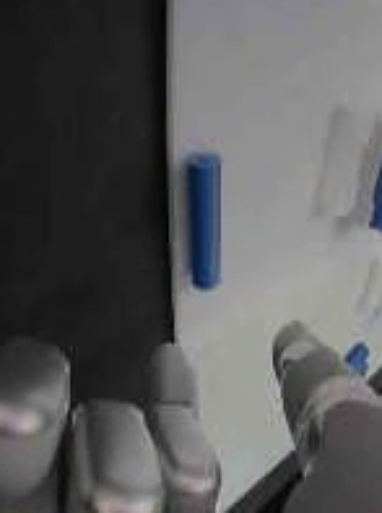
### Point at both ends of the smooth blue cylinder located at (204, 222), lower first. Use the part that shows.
(206, 288) and (203, 154)

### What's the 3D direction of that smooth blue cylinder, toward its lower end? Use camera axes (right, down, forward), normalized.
(0.05, 0.85, 0.53)

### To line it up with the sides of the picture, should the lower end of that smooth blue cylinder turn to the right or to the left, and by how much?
turn it 1° left

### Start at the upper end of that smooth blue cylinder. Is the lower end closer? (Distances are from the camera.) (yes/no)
no

